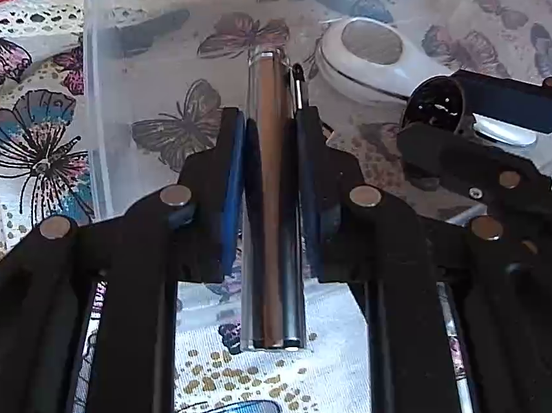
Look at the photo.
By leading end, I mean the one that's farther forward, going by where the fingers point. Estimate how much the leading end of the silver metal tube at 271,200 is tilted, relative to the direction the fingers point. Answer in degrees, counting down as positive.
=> -29
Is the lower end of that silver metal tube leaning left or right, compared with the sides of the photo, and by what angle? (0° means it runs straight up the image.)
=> 0°.
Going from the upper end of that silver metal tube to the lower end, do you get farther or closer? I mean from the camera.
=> Closer.
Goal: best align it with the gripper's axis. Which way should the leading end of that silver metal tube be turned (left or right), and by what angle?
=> 0°.
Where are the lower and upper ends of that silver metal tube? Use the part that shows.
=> 271,349 and 271,48
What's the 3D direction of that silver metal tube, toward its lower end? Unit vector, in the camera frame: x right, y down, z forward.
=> (0.01, 0.95, -0.32)
